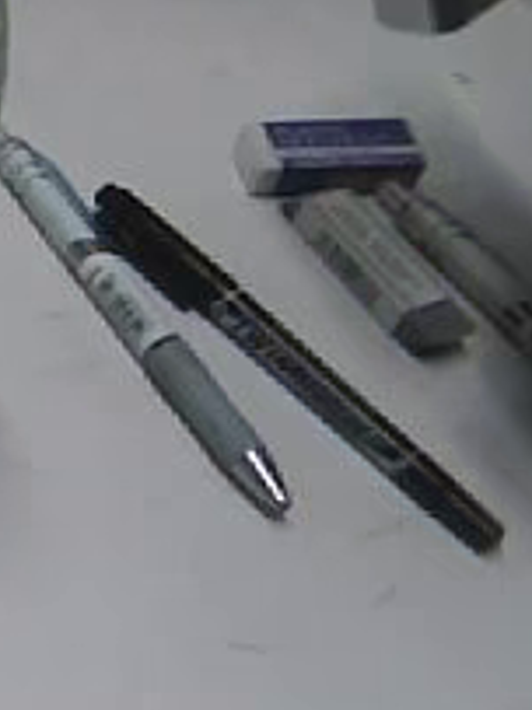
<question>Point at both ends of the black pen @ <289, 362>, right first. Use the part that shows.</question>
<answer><498, 545> and <96, 193></answer>
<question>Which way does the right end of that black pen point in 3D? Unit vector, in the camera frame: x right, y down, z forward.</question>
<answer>x=0.70, y=0.67, z=-0.25</answer>
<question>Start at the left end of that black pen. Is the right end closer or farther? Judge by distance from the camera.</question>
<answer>closer</answer>
